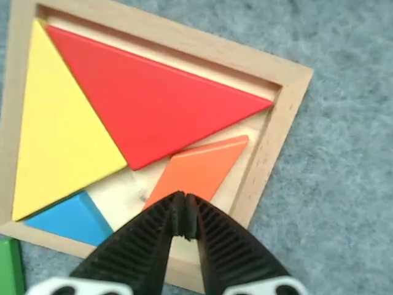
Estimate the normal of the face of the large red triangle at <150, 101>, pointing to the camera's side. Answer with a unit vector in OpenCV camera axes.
(-0.07, 0.27, -0.96)
